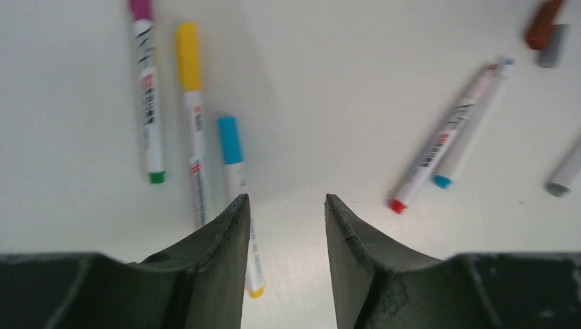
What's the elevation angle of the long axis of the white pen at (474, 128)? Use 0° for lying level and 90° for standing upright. 1 degree
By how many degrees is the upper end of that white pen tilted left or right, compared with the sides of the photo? 30 degrees right
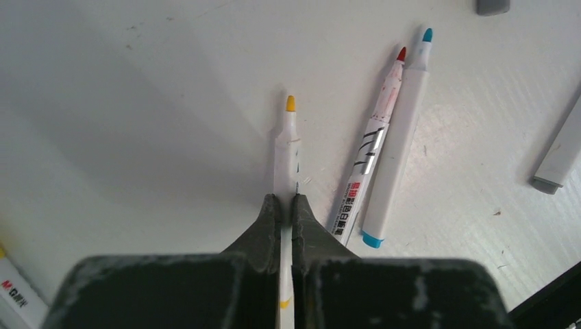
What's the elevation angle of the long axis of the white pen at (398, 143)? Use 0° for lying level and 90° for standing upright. 1 degree
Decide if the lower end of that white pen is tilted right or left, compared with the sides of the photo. Left
